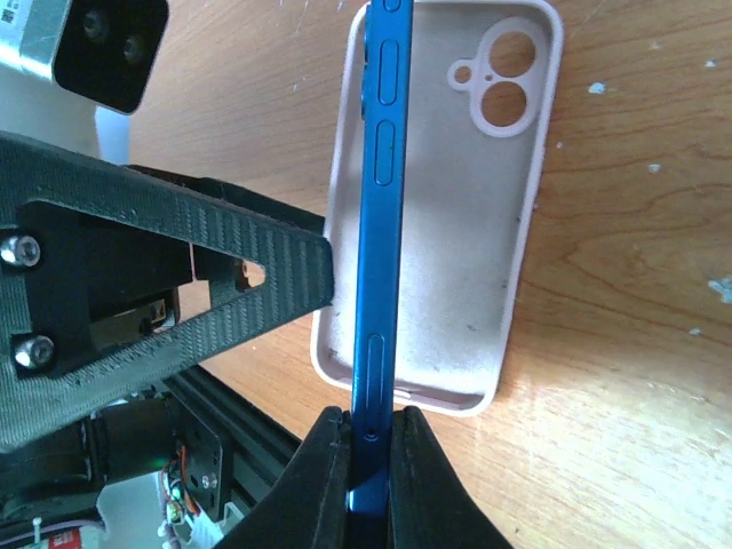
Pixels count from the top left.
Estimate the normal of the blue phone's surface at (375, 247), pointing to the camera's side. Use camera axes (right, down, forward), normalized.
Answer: [0.00, 0.03, -1.00]
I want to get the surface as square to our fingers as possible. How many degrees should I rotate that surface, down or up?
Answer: Turn it 26 deg down.
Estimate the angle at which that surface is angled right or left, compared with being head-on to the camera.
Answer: 1 deg right.
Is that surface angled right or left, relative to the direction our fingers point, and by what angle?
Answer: 1 deg right.
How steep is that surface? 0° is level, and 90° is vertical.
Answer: 47 deg.
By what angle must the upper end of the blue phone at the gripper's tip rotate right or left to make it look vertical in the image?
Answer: Turn it 3 deg left.
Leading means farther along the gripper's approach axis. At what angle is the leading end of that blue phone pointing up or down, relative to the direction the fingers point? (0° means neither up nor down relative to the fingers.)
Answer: 64 deg up.
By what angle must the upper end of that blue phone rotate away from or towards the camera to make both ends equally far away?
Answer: Turn it 1 deg away from the camera.
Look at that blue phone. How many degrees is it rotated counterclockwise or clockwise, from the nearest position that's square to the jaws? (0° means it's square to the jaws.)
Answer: 4 deg clockwise.
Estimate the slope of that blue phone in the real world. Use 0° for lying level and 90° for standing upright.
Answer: 1 deg.
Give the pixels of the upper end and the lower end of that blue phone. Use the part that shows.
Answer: (391, 0) and (367, 534)
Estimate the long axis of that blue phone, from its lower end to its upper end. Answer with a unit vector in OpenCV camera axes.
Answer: [0.04, -1.00, -0.03]
